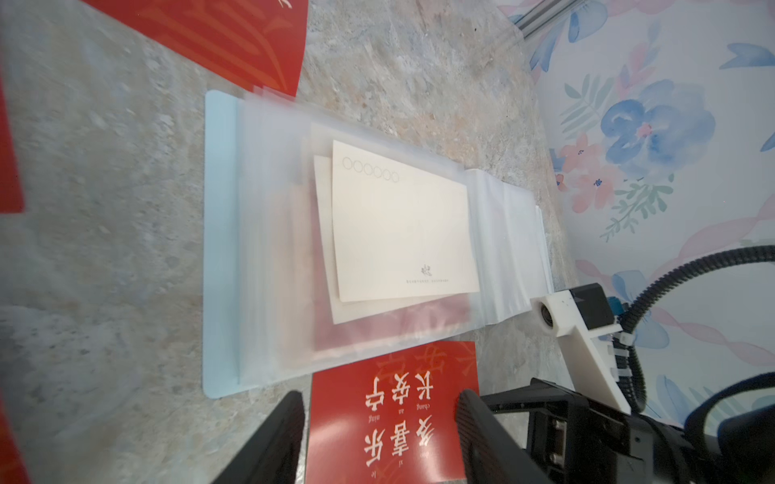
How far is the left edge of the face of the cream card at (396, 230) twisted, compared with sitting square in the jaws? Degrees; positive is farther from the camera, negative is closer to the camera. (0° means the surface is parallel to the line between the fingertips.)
-39

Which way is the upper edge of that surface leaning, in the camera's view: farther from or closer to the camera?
farther from the camera

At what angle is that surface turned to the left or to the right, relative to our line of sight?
to the right by 44°

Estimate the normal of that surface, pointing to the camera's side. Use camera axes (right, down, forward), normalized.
x=0.65, y=-0.21, z=-0.73

